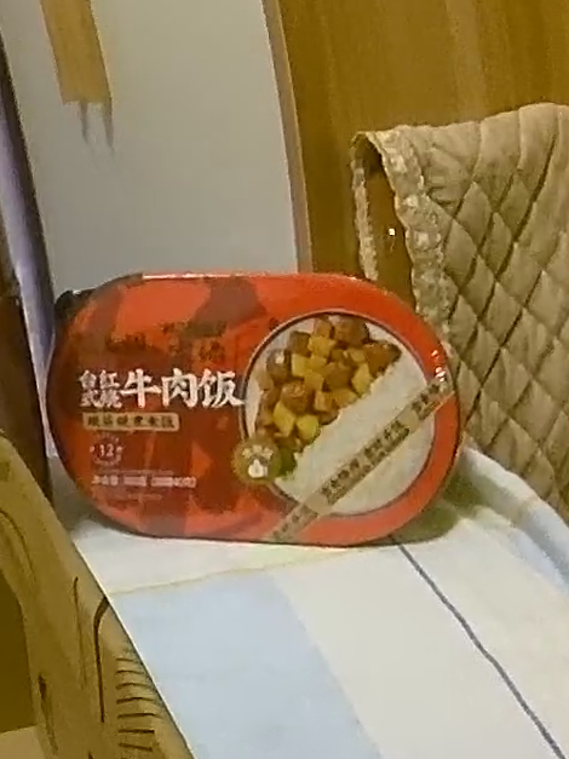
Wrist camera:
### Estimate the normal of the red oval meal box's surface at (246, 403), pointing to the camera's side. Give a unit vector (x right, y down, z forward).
[-0.02, 0.11, -0.99]

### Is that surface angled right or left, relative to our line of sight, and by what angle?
left by 3°

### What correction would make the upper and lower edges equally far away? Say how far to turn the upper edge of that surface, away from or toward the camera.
turn it away from the camera by 8°

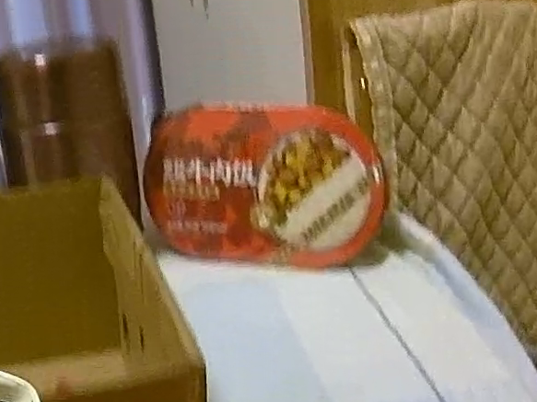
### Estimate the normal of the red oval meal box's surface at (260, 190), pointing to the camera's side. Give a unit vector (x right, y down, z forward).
[-0.14, 0.12, -0.98]

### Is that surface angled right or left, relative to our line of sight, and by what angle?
left by 9°

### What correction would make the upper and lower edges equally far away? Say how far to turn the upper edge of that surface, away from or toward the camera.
turn it away from the camera by 6°

